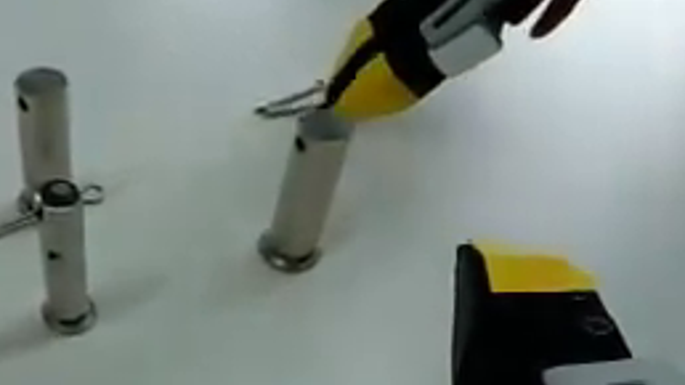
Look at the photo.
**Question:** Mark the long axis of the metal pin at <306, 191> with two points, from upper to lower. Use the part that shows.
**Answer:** <327, 110> and <283, 271>

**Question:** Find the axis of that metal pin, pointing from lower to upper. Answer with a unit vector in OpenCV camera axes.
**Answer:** x=0.22, y=-0.74, z=-0.63

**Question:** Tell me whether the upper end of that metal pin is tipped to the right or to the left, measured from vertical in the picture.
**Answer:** Right

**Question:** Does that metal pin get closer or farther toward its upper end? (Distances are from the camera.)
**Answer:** Closer

